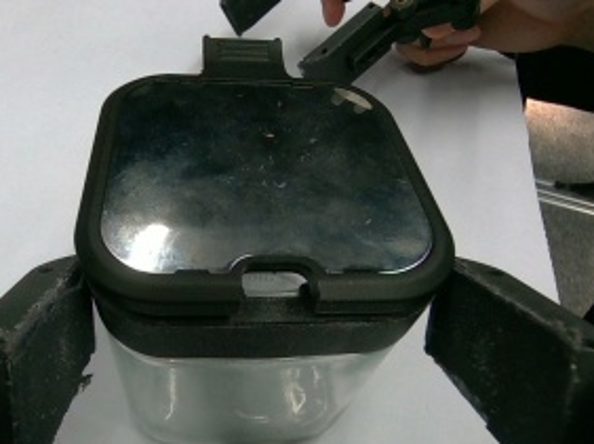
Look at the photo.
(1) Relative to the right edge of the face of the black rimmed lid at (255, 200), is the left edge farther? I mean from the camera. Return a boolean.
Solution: false
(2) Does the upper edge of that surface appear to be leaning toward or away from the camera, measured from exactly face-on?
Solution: away
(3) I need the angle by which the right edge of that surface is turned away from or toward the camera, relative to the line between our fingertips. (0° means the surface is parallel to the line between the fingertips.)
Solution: away by 3 degrees
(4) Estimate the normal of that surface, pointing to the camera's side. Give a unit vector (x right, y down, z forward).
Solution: x=0.18, y=-0.65, z=-0.74
